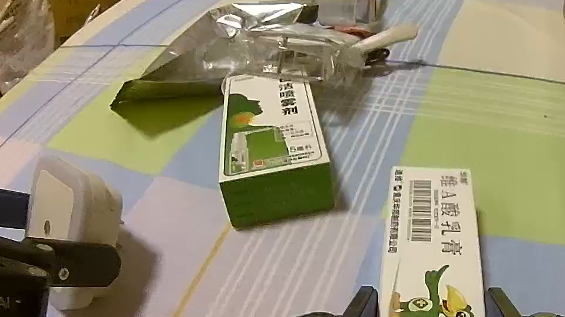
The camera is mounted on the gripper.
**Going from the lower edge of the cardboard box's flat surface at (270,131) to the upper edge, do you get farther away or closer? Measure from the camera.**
farther away

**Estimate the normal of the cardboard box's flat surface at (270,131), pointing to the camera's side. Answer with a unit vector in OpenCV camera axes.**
[-0.16, -0.79, -0.59]

